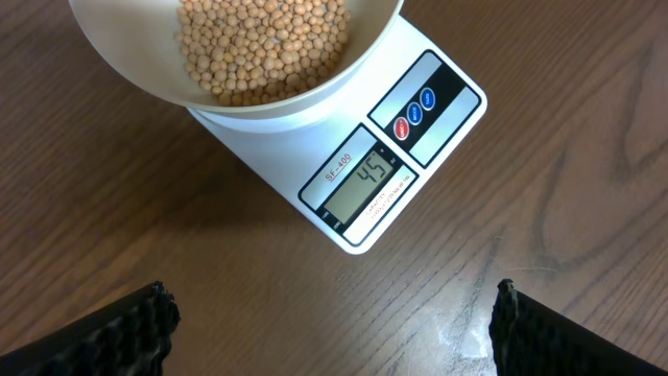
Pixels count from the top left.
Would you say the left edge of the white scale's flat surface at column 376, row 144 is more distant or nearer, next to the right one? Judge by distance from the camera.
Nearer.

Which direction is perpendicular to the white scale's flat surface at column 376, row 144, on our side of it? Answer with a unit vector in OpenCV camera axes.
[0.08, -0.04, -1.00]

